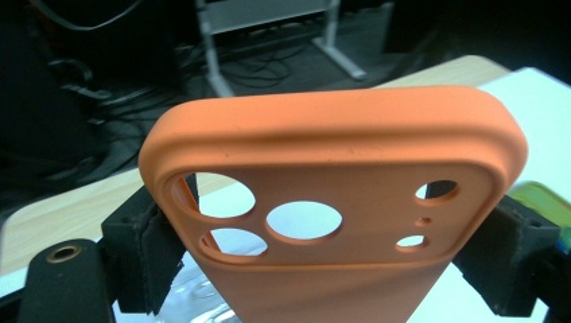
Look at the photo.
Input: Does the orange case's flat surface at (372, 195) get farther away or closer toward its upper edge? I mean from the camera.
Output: closer
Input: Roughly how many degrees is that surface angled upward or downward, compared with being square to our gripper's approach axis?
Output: downward by 26°
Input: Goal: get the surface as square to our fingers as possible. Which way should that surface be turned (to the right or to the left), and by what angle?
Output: turn it to the right by 2°
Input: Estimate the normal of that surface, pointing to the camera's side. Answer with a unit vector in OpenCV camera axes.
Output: [-0.03, 0.68, -0.73]
